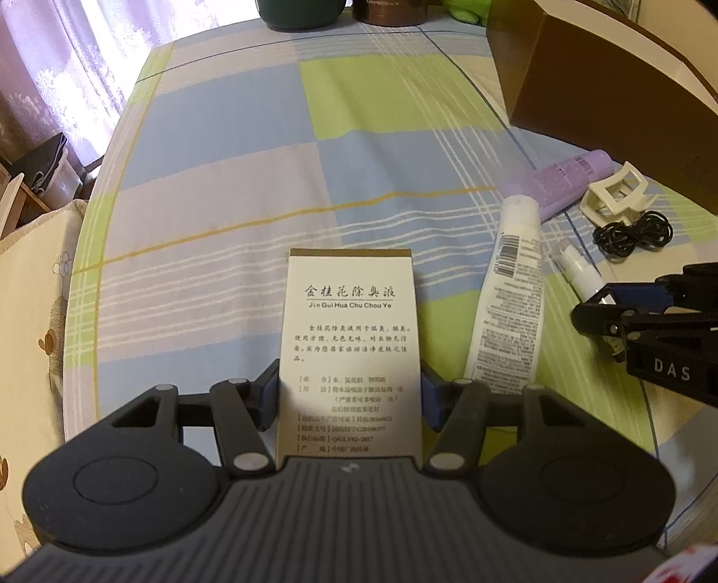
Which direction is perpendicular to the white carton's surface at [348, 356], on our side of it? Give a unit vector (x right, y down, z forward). [0.03, -0.39, -0.92]
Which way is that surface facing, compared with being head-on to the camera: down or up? Up.
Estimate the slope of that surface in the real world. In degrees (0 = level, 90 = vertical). 0 deg.
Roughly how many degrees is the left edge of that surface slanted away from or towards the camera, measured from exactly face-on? 0 deg.
